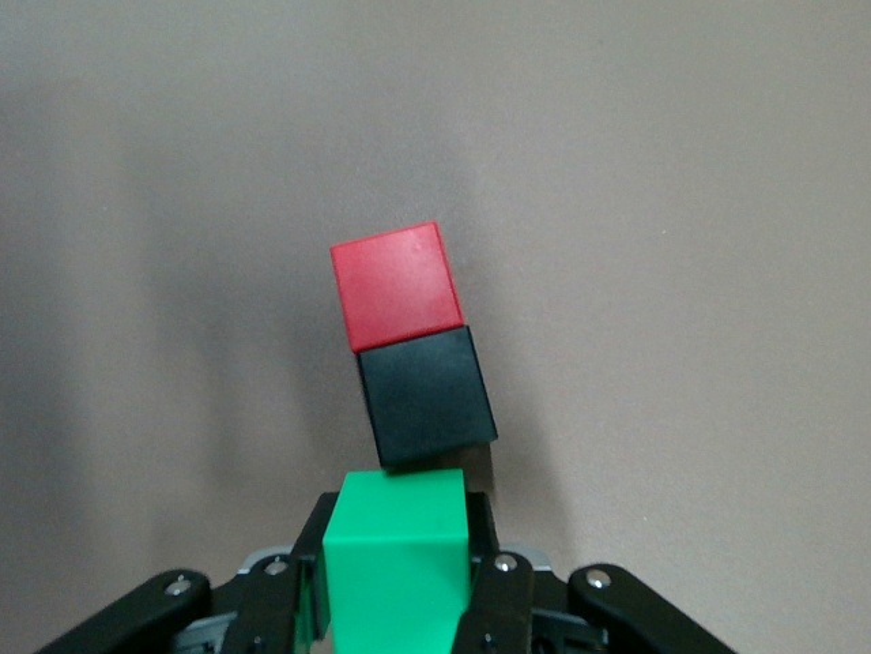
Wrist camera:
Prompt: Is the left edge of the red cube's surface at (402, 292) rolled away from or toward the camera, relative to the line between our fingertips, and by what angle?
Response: Away by 3 degrees

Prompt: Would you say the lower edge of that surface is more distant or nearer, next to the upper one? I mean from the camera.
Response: Nearer

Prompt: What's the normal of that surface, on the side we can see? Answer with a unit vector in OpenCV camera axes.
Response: (-0.06, -0.25, -0.97)

